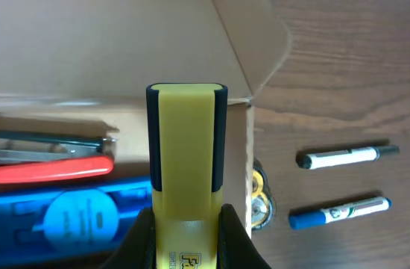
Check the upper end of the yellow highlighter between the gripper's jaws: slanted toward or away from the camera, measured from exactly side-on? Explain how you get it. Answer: Ends: upper (183,83); lower (190,268)
Axis, lower to upper (right, down, forward): (-0.02, -0.98, -0.21)
Result: Toward the camera.
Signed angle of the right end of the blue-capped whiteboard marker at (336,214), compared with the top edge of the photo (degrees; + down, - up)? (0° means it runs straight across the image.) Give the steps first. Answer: Ends: right (391,202); left (289,224)
Result: -13
